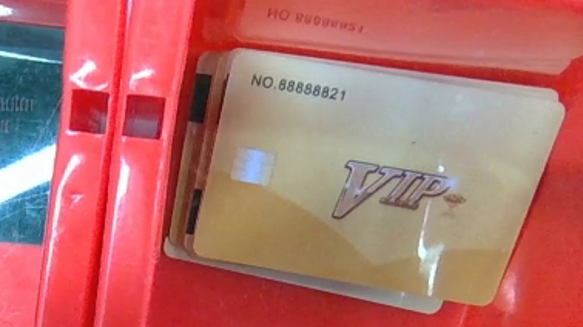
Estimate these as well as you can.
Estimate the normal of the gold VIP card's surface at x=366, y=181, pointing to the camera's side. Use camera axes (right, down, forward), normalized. x=0.22, y=0.00, z=-0.98
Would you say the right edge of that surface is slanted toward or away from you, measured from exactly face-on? away
